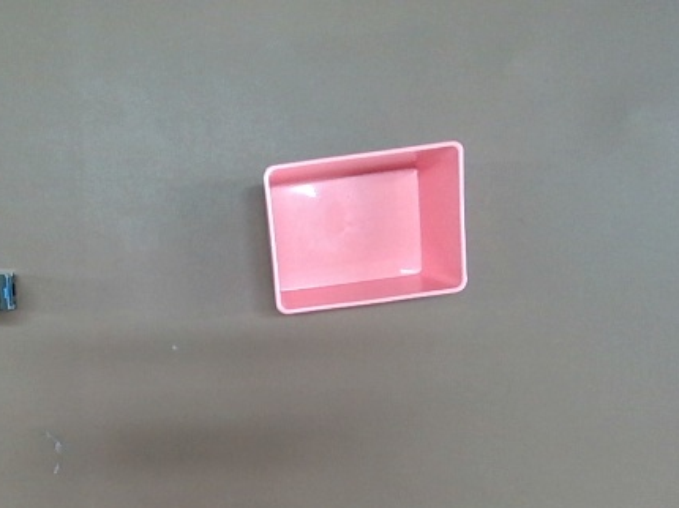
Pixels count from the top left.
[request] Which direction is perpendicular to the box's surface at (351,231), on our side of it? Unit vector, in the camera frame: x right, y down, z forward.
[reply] (0.24, 0.05, -0.97)
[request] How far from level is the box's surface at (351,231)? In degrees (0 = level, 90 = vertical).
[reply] 1°
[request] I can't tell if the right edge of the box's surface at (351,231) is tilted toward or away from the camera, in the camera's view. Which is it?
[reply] Away from the camera
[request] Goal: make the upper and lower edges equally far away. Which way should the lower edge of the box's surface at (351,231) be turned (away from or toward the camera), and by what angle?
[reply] Turn it toward the camera by 1°
